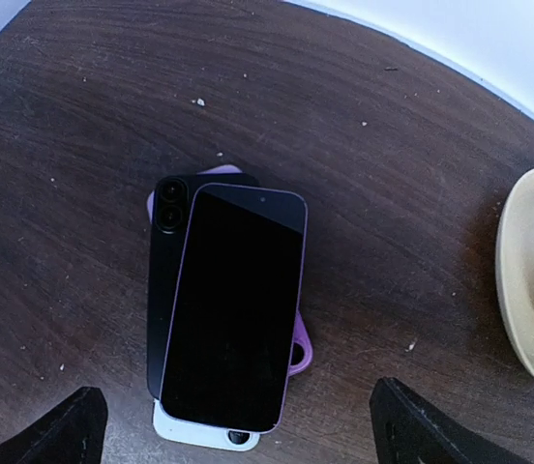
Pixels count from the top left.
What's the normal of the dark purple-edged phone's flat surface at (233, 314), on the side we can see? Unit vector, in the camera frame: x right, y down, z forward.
x=0.05, y=-0.27, z=-0.96

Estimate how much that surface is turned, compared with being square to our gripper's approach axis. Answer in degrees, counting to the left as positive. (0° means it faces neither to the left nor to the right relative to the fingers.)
2

